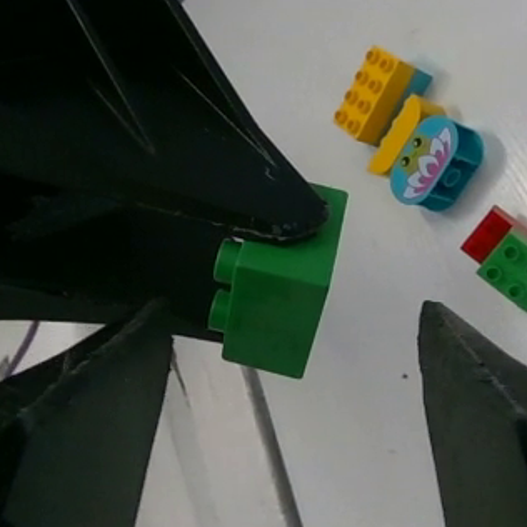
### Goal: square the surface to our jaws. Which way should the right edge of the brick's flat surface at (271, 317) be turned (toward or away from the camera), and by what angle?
Turn it away from the camera by 6 degrees

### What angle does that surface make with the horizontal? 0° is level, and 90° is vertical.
56 degrees

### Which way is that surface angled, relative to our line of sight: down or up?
Down

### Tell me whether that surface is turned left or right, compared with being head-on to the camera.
Left

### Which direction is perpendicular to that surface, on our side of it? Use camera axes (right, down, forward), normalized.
x=-0.18, y=0.61, z=-0.77

